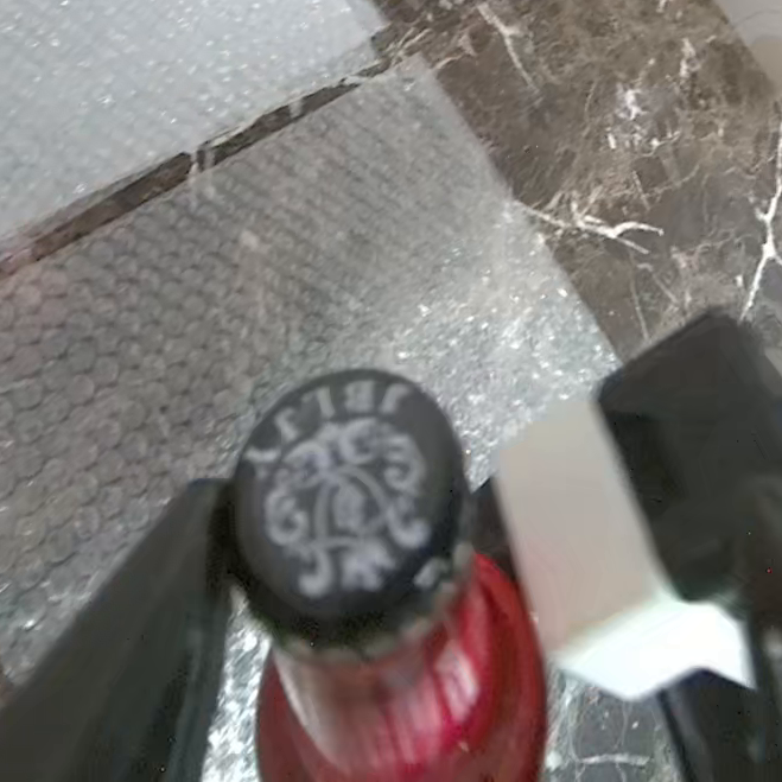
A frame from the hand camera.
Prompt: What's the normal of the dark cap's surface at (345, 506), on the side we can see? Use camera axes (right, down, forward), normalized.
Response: (-0.05, -0.33, -0.94)

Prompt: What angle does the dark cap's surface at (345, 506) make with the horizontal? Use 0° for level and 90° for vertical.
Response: 35°

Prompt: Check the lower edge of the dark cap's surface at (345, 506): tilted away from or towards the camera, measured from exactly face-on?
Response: Towards

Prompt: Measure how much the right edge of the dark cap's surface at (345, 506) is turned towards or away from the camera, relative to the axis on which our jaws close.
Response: 3° away

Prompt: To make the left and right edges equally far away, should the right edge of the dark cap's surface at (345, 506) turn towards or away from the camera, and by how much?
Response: Turn it 6° away from the camera

